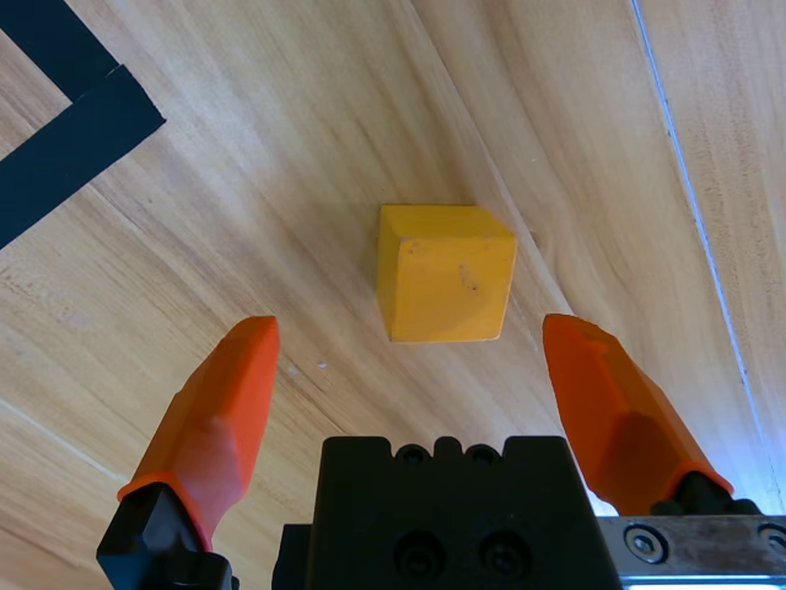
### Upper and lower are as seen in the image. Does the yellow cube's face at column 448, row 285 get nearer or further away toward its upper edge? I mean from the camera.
nearer

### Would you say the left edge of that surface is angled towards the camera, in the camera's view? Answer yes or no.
yes

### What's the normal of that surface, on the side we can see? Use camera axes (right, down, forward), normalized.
(0.19, 0.45, -0.87)

